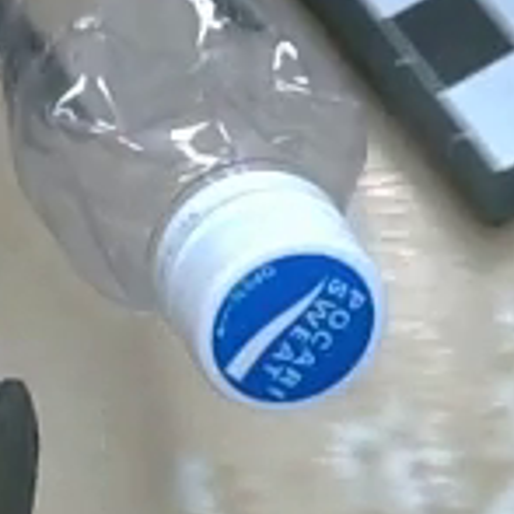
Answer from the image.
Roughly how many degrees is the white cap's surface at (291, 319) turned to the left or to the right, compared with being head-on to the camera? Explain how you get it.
Normal (right, down, forward): x=0.25, y=0.41, z=-0.88
Result: to the right by 18 degrees
